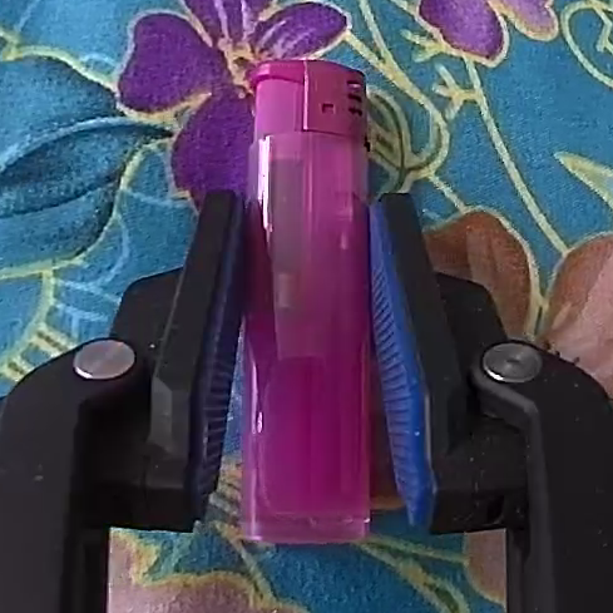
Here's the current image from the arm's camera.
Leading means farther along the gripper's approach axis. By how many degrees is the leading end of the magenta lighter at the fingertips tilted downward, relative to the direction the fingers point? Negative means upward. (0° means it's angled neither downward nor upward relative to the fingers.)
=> -50
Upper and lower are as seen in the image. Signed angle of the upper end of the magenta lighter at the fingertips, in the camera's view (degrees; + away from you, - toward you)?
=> 3
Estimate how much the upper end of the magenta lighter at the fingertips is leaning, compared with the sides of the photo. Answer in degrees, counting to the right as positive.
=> 0
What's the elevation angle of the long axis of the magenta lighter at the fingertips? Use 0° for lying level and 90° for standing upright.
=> 5°
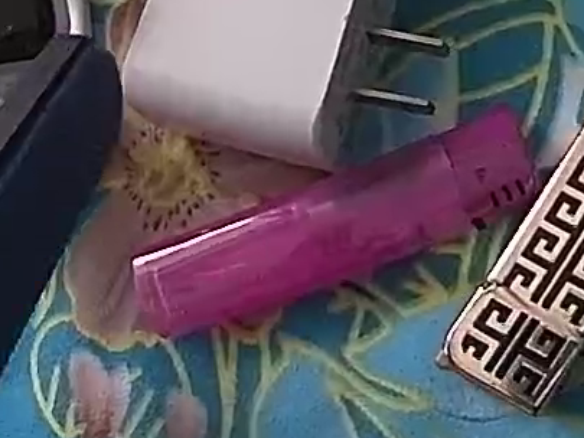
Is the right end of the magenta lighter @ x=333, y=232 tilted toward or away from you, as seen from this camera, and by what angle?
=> 17° toward me
